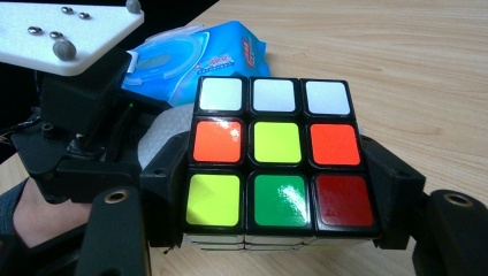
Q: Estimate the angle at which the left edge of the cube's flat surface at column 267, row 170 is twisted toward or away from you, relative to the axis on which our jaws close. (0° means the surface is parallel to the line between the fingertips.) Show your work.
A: Normal (right, down, forward): x=0.01, y=-0.49, z=-0.87
Line between the fingertips: x=1.00, y=0.01, z=0.01
Result: 0 degrees
